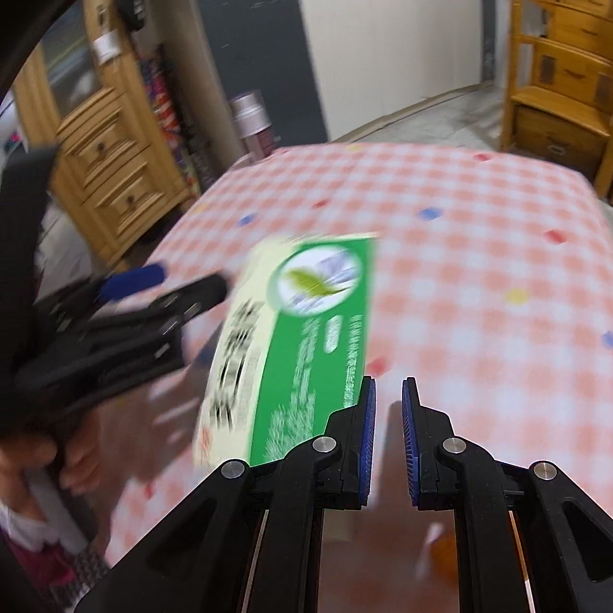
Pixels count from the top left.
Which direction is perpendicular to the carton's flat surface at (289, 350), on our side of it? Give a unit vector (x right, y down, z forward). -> (-0.27, -0.60, -0.75)
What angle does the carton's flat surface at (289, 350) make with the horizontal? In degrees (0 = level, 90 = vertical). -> 2°
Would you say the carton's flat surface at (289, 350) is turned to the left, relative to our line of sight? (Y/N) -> Y
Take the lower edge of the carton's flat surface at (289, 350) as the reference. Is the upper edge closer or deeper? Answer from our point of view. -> deeper
